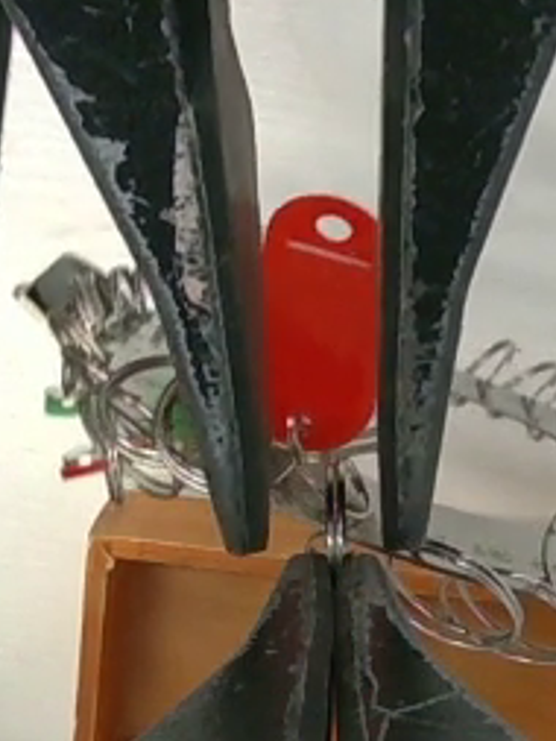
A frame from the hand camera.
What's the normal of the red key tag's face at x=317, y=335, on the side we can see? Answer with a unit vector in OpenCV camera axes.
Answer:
[-0.01, -0.41, -0.91]
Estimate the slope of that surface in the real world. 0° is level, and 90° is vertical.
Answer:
34°
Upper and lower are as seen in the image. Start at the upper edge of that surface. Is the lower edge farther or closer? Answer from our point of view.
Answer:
closer
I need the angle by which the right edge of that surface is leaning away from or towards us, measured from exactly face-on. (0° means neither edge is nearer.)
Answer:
2° away
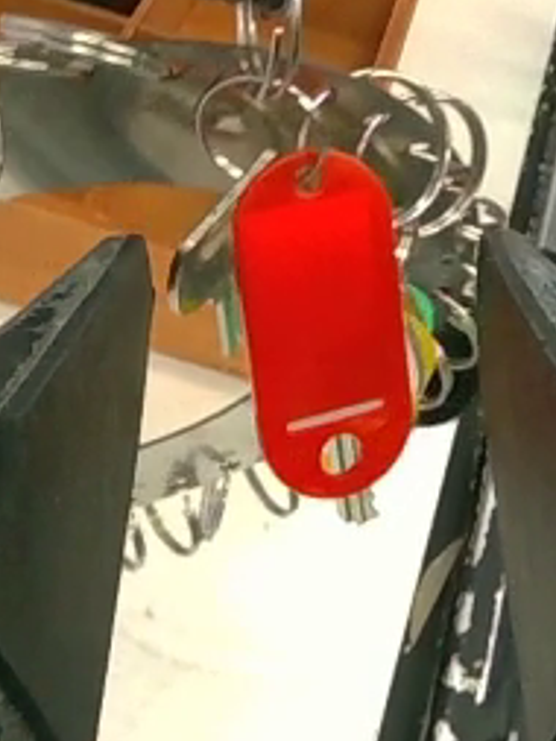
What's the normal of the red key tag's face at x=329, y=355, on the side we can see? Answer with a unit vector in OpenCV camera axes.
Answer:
[0.12, 0.44, -0.89]
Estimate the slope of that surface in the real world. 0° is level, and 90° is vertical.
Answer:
59°
